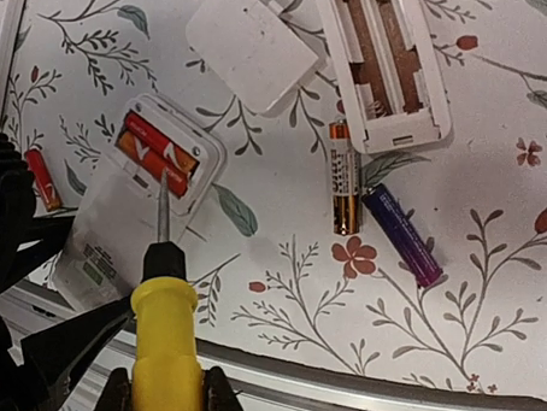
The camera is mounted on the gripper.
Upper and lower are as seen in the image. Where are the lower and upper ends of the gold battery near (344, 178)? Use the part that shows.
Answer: (348, 235) and (339, 121)
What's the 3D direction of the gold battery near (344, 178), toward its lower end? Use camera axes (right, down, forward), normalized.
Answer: x=0.10, y=0.97, z=0.23
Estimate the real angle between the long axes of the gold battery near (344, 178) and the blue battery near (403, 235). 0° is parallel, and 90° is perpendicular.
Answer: 33 deg
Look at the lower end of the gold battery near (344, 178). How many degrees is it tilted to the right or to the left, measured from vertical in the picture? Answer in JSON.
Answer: {"direction": "right", "degrees": 4}
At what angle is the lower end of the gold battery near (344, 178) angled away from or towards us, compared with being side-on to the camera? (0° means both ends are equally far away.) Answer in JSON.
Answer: {"direction": "away", "degrees": 11}
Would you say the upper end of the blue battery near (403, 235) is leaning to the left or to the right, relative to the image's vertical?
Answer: left
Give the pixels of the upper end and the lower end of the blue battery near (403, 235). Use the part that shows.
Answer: (371, 188) and (433, 284)
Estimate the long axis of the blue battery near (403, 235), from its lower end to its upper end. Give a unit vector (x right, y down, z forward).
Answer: x=-0.58, y=-0.81, z=0.05
